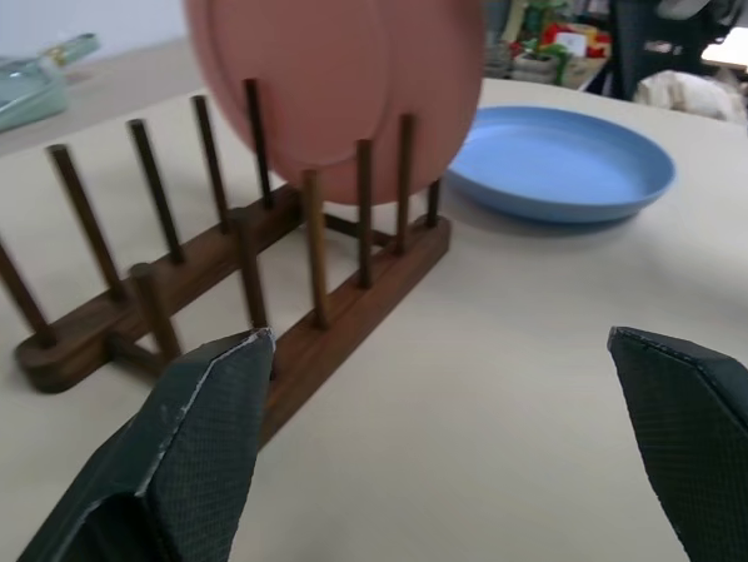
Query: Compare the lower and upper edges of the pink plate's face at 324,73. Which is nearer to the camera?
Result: Upper.
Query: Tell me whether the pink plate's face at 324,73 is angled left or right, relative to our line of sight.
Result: Left.
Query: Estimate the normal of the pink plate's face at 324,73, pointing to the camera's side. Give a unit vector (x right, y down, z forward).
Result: [-0.53, 0.50, -0.69]
